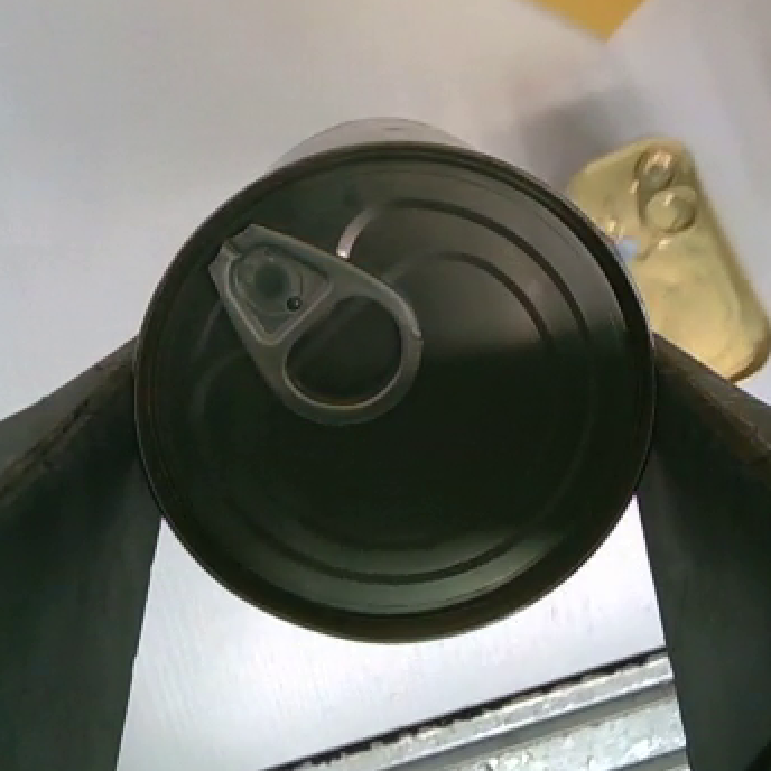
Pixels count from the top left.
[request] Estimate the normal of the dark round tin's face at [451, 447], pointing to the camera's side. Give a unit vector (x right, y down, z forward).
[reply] (-0.01, 0.27, -0.96)
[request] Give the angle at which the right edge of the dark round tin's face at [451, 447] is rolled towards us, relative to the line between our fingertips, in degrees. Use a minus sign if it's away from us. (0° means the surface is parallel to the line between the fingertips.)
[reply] -1
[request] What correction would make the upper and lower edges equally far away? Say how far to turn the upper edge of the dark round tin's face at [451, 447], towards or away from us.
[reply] turn it away from us by 20 degrees
